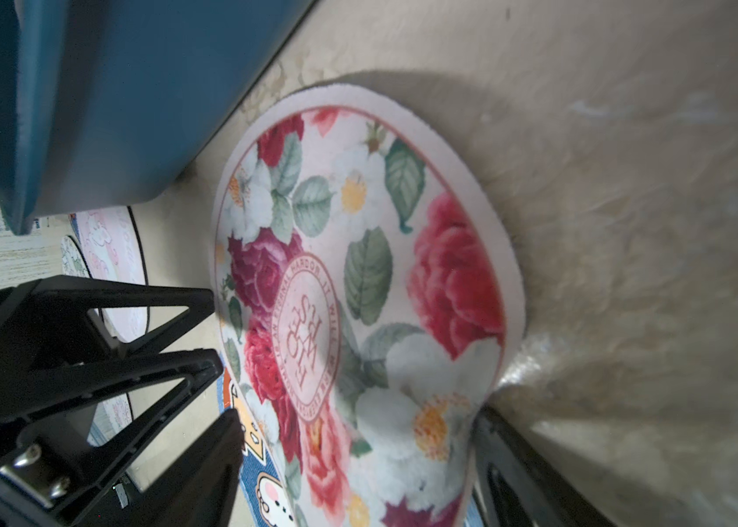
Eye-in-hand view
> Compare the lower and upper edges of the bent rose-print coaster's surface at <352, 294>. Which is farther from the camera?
Lower.
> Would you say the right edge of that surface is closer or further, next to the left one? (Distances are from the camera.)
Closer.
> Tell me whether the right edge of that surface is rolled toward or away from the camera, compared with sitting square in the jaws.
Toward.
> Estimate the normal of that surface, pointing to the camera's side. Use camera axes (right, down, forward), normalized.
x=-0.59, y=0.13, z=-0.80
